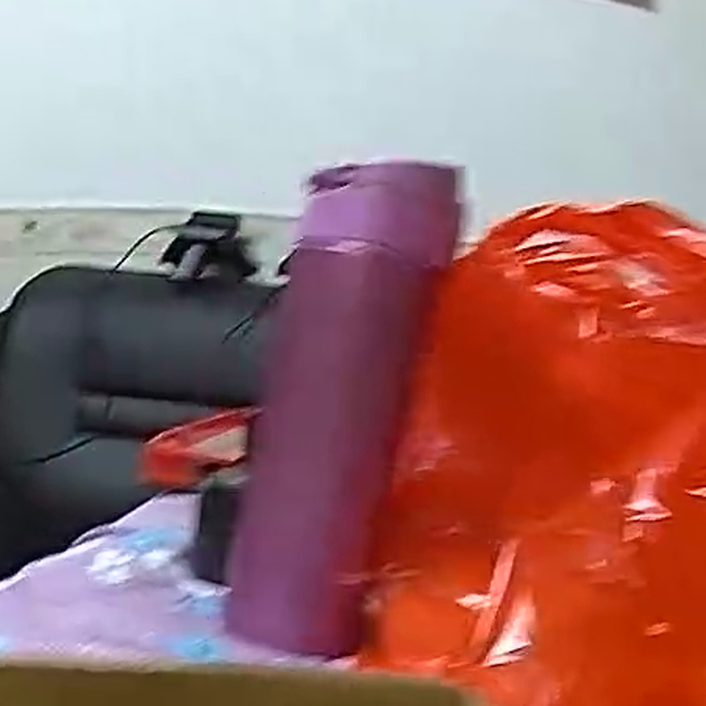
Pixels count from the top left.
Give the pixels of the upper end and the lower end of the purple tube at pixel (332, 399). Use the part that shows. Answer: (389, 151) and (276, 652)
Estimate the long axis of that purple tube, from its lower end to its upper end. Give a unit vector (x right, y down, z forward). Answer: (0.22, -0.97, 0.06)
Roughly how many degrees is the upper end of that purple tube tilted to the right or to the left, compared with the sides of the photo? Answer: 13 deg right
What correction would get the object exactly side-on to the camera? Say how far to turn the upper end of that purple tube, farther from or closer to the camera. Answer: 0 deg
